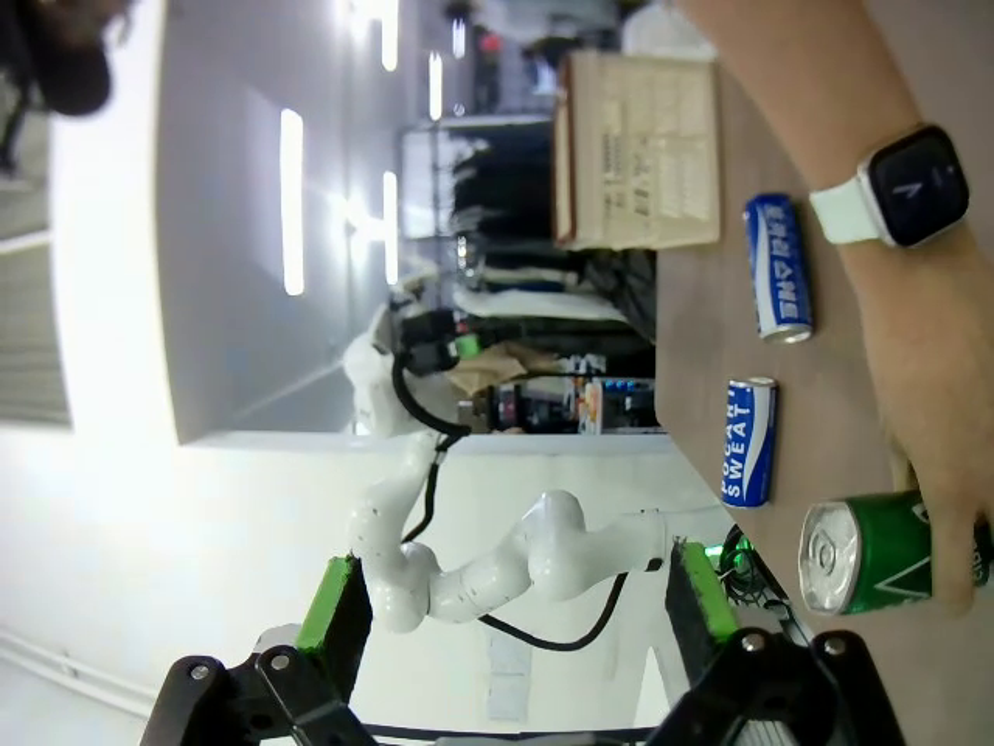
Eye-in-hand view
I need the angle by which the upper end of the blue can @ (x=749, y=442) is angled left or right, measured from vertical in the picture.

Right by 4°.

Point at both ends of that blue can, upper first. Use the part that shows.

(x=752, y=377) and (x=744, y=507)

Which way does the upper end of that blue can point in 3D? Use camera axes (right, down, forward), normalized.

x=0.00, y=-1.00, z=-0.06

